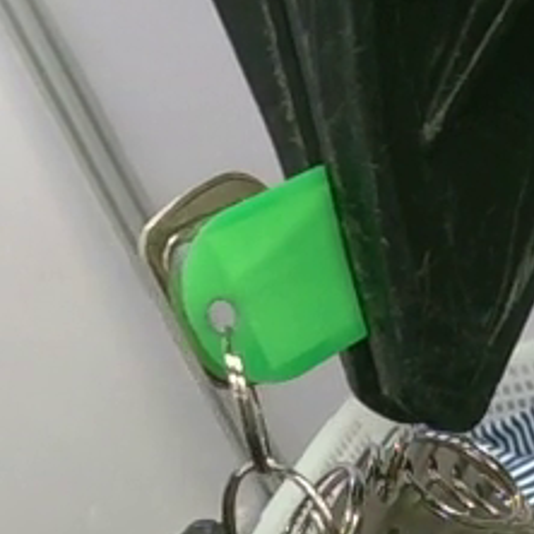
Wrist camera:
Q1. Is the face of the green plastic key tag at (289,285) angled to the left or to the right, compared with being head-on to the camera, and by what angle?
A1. 35° right

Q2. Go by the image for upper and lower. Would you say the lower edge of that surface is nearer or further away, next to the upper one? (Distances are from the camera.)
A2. Nearer

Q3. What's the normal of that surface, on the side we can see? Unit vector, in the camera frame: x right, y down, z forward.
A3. (0.55, -0.14, -0.82)

